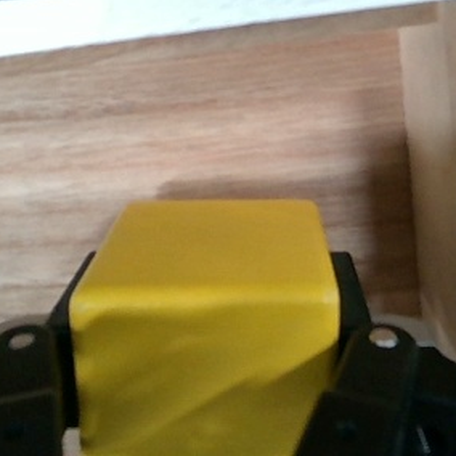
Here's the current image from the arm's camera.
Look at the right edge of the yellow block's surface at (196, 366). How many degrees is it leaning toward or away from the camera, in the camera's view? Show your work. Normal (right, down, forward): x=-0.01, y=0.40, z=-0.92
Result: 4 deg toward
